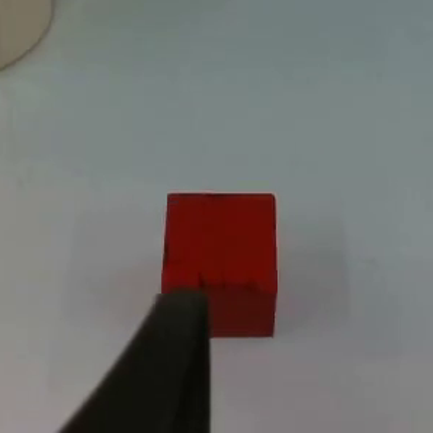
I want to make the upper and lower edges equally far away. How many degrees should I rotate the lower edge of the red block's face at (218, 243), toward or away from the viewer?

Turn it 31° away from the viewer.

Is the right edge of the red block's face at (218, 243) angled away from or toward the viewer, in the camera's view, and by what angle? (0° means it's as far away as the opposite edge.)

1° away from the viewer.

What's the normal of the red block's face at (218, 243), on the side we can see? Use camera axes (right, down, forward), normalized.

[0.01, -0.55, -0.84]

